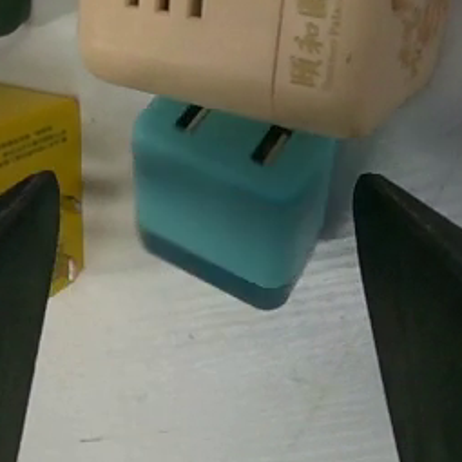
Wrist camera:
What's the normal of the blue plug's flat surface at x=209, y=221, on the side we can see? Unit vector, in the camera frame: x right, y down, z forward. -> (-0.46, 0.56, -0.69)
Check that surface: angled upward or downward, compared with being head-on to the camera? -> Down.
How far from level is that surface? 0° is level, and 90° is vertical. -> 13 degrees.
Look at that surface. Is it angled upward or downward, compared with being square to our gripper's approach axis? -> Up.
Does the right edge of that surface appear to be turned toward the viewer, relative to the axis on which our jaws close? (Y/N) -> Y
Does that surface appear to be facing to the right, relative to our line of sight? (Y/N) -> N
